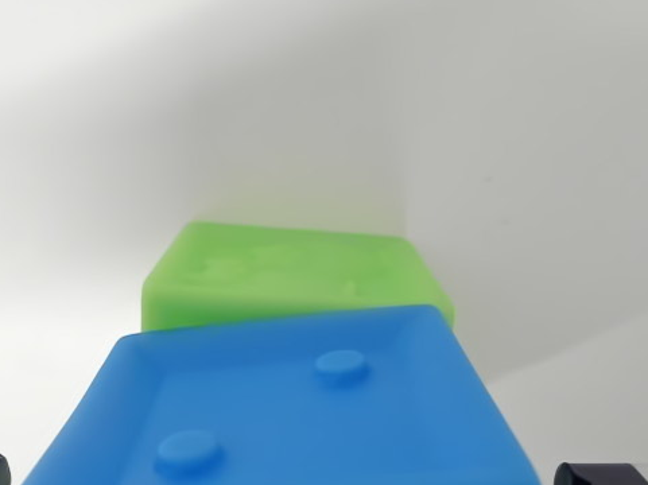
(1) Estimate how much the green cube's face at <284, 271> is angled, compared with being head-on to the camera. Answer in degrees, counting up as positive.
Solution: 73
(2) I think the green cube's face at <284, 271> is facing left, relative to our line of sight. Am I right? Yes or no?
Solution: No
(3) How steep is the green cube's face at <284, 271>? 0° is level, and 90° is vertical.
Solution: 89 degrees
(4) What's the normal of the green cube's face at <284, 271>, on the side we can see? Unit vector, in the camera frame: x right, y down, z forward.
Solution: x=0.09, y=-0.97, z=-0.24
